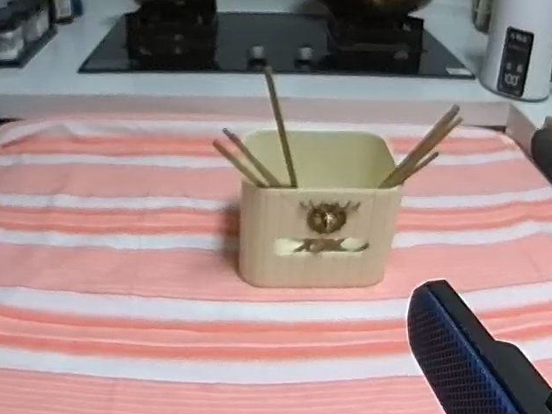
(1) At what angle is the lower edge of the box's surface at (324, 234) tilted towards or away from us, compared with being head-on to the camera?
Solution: Away from us by 38 degrees.
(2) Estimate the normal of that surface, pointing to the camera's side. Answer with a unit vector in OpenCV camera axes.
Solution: (0.05, 0.57, -0.82)
